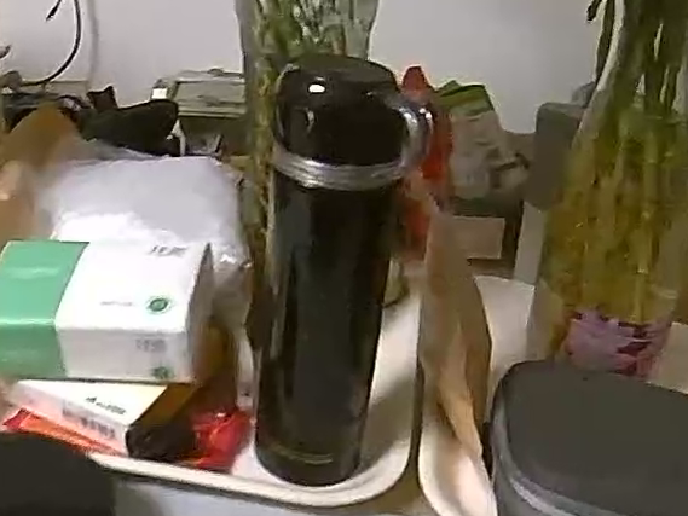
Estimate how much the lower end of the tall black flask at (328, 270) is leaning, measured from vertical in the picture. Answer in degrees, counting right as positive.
-5
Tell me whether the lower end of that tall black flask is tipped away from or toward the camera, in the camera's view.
away from the camera
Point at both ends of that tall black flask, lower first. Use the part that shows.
(305, 484) and (341, 57)
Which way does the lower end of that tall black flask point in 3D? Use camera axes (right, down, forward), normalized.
[-0.10, 0.87, 0.47]
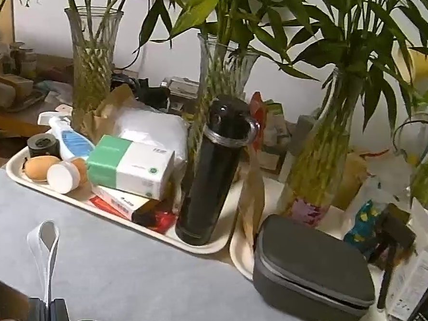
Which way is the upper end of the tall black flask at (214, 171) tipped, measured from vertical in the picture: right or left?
right
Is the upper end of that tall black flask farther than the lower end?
no
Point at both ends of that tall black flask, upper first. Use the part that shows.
(235, 97) and (188, 243)
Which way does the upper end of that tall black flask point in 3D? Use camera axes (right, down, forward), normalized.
[0.27, -0.81, -0.51]
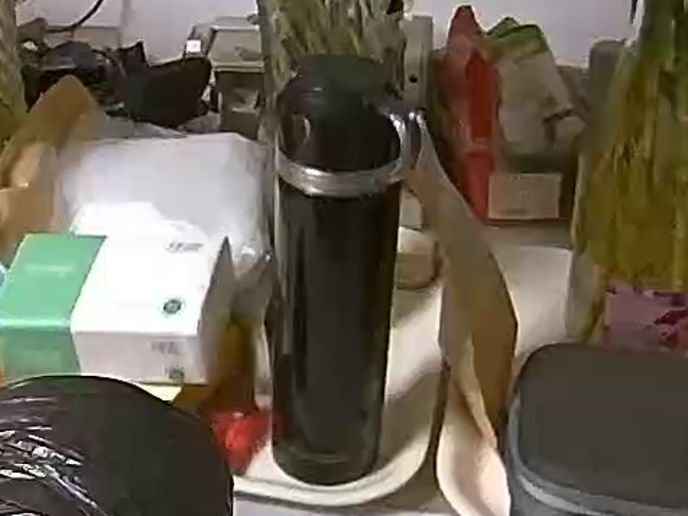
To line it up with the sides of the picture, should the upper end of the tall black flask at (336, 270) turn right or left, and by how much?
turn it left by 3°
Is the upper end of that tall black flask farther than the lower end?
no
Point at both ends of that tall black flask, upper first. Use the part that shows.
(346, 56) and (320, 484)
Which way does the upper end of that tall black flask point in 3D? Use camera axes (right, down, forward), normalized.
[0.06, -0.84, -0.53]
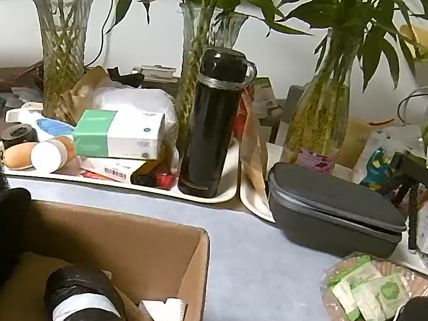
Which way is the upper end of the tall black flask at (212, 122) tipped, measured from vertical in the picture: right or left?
right
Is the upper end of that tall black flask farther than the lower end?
no
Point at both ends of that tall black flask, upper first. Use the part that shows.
(228, 49) and (195, 196)
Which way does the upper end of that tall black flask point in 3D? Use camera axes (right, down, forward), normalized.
[0.22, -0.87, -0.45]
